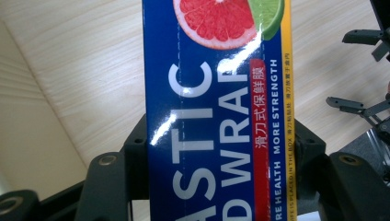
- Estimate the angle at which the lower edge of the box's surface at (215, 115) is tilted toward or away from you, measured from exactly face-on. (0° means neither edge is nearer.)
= 3° away
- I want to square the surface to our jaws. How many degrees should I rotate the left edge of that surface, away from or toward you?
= Turn it 1° away from me
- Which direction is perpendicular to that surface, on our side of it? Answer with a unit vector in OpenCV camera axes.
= (0.01, 0.02, -1.00)
